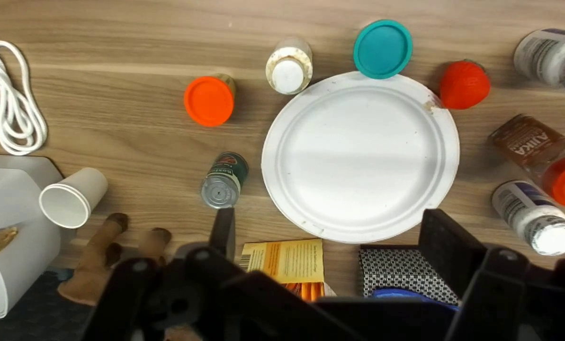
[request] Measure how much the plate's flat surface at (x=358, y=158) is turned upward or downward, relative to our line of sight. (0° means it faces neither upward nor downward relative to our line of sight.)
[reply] downward by 24 degrees
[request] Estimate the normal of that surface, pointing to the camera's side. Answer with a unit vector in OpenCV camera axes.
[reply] [-0.09, 0.44, -0.89]
